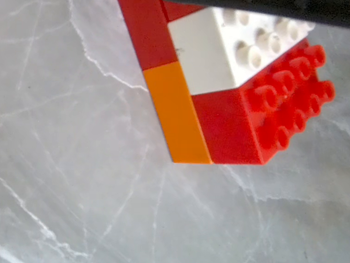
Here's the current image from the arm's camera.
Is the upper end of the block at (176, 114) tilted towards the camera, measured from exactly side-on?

Yes

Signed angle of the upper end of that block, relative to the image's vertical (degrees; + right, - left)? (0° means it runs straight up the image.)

-18

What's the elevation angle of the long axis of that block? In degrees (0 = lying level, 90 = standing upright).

1°

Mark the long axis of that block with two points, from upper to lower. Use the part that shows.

(160, 63) and (193, 167)

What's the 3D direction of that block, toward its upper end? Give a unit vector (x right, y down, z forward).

(-0.27, -0.91, -0.31)

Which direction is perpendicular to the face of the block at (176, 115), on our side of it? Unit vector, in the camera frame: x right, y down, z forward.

(-0.46, 0.40, -0.79)

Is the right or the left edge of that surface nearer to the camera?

Right

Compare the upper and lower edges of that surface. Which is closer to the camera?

Upper

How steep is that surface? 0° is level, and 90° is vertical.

87°

